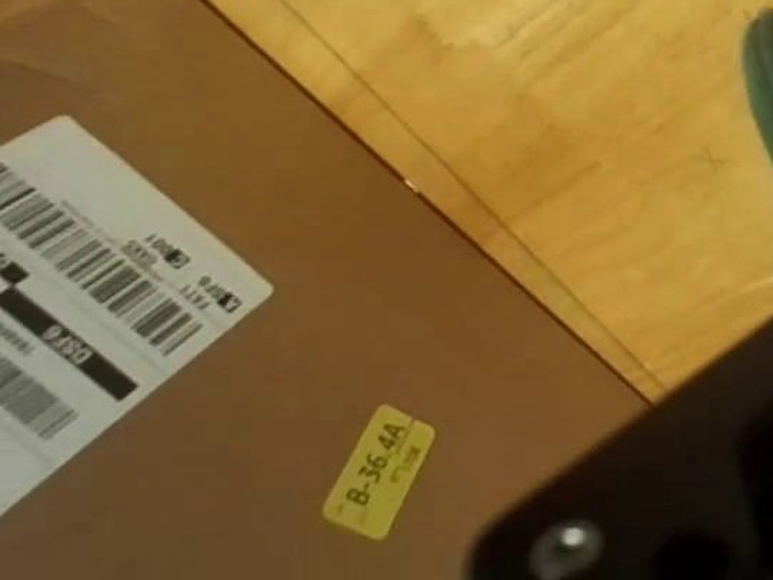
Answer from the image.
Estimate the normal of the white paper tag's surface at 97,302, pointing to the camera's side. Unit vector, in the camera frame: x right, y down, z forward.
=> [0.37, -0.42, -0.83]
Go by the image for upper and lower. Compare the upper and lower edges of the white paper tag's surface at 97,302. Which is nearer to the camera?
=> Lower.
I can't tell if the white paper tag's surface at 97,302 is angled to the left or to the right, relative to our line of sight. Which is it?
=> Right.
